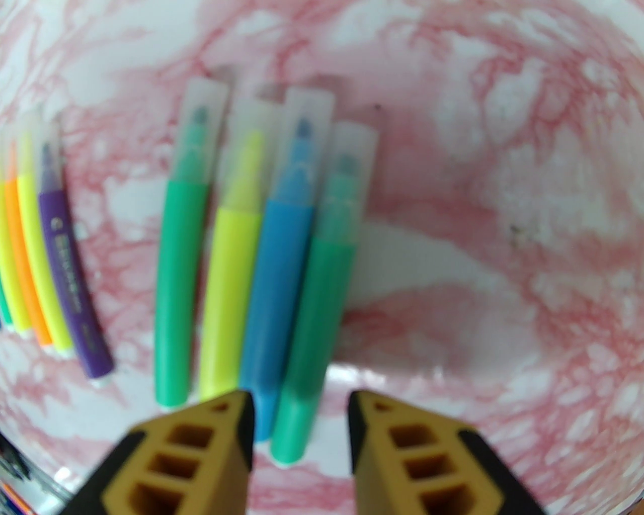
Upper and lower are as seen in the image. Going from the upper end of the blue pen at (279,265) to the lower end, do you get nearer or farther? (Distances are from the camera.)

farther

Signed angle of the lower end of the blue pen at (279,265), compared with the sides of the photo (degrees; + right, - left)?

-9

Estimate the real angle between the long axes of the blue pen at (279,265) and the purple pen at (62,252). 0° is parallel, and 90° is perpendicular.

24°

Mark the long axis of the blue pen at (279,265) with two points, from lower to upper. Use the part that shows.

(254,440) and (310,88)

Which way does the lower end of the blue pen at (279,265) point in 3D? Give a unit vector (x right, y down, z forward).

x=-0.17, y=0.98, z=0.14

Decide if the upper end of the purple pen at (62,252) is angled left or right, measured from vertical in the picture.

left

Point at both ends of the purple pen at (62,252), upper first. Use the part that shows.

(48,122) and (102,377)

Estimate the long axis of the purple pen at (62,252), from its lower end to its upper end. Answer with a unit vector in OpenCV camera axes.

x=-0.24, y=-0.96, z=-0.12

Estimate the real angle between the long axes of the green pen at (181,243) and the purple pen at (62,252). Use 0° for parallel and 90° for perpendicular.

24°

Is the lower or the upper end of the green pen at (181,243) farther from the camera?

lower

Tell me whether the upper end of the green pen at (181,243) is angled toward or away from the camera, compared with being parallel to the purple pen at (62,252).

toward

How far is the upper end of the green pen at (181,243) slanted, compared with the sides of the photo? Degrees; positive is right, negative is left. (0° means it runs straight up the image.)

7

